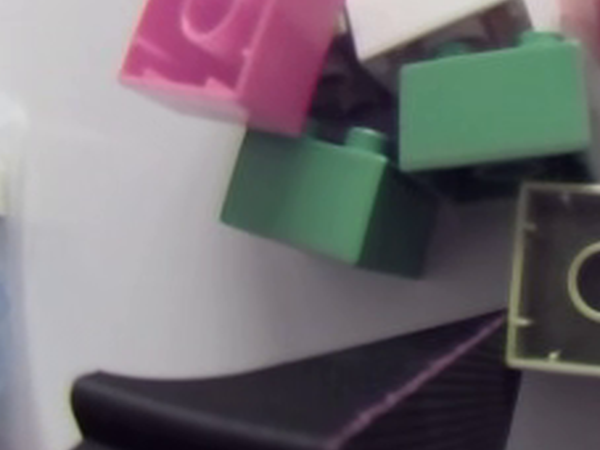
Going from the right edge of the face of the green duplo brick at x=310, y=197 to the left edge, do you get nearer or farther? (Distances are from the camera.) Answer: Farther.
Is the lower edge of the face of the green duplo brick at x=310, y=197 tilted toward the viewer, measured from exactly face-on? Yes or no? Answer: Yes.
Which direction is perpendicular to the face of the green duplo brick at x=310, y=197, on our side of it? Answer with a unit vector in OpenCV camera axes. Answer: x=-0.53, y=-0.13, z=-0.84
